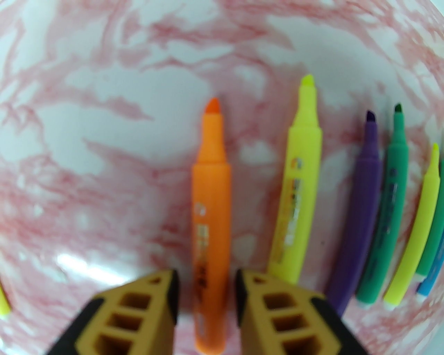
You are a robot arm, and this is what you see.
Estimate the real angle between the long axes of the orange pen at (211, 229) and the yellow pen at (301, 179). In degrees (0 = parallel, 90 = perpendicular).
8°
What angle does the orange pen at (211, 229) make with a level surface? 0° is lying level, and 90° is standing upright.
2°
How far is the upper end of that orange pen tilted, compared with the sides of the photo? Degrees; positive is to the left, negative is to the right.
-1
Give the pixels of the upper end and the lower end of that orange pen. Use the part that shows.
(212, 97) and (209, 354)
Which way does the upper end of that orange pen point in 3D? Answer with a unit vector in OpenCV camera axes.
x=0.01, y=-1.00, z=-0.01
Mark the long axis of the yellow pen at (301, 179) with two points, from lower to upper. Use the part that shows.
(280, 281) and (308, 74)
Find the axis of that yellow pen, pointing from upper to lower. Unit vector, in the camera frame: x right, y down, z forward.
x=-0.15, y=0.99, z=-0.01
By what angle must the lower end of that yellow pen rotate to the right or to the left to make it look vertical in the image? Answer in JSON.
{"turn": "right", "degrees": 7}
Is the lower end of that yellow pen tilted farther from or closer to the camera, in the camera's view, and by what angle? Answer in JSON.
{"direction": "closer", "degrees": 4}
